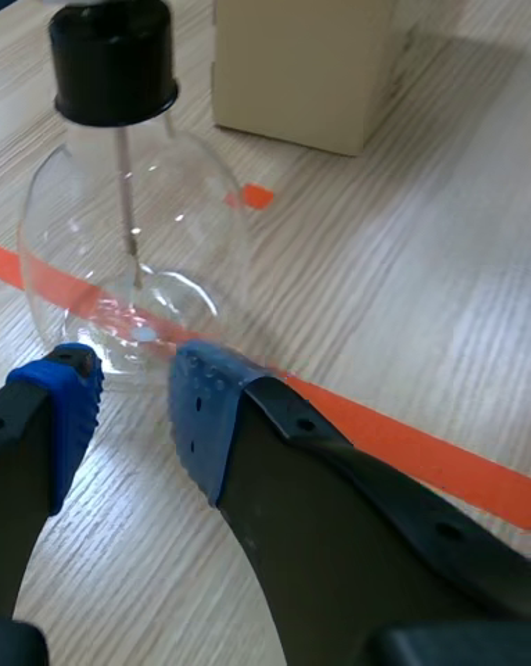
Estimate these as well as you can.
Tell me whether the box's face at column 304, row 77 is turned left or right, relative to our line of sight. Left.
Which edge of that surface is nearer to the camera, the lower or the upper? Upper.
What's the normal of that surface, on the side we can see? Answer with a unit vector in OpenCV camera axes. (-0.44, 0.63, -0.64)
